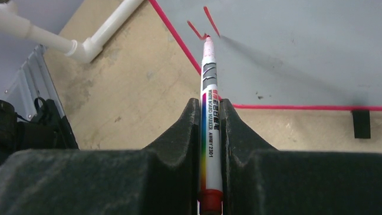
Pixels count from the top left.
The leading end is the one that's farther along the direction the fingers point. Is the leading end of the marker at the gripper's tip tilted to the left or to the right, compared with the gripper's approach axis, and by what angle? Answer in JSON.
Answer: {"direction": "left", "degrees": 1}
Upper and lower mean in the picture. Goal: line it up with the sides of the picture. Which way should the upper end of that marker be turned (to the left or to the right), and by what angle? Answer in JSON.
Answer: {"turn": "right", "degrees": 1}
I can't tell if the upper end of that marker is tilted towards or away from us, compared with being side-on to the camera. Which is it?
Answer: Away
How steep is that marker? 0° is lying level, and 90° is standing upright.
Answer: 28 degrees
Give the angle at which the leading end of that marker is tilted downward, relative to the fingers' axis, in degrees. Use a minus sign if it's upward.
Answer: 13
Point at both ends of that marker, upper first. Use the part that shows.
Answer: (208, 36) and (211, 214)
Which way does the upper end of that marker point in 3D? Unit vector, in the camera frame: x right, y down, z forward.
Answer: (0.05, -0.65, 0.76)
